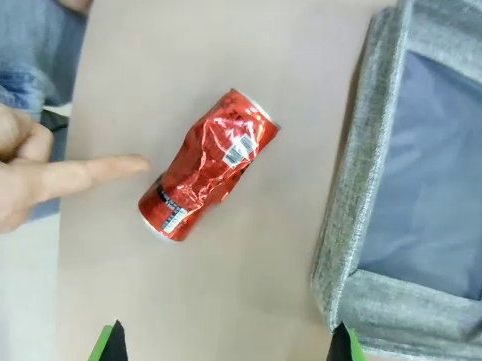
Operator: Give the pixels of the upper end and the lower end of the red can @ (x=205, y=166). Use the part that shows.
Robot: (x=256, y=103) and (x=156, y=230)
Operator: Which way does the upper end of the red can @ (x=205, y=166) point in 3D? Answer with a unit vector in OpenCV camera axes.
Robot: x=0.63, y=-0.77, z=-0.08
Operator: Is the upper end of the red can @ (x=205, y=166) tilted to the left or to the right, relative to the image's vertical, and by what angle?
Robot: right by 38°
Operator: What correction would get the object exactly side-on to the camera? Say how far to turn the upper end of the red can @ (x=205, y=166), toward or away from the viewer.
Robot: turn it away from the viewer by 7°
